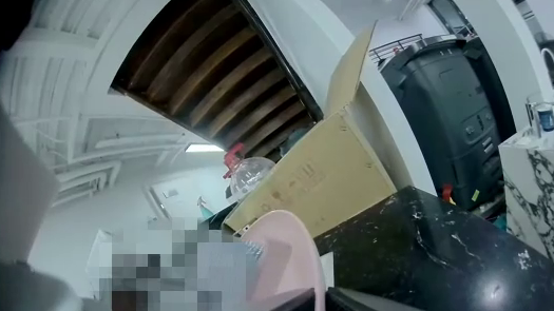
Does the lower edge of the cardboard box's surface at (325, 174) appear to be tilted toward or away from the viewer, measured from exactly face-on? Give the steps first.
Normal (right, down, forward): x=-0.24, y=0.16, z=-0.96
Result: Away from the viewer
